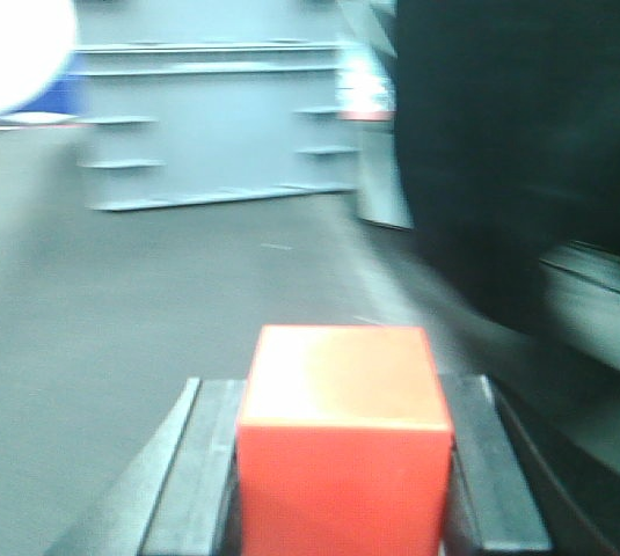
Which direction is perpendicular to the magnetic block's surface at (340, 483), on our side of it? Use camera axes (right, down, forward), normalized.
[-0.05, 0.35, -0.94]
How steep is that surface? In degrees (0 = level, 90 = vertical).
83 degrees.
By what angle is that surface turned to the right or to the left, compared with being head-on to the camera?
0 degrees.
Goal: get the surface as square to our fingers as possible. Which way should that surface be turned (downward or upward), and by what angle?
Turn it downward by 3 degrees.
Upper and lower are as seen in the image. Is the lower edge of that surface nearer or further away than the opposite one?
Further away.
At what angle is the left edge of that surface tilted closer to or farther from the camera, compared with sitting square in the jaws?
Farther from the camera by 1 degree.
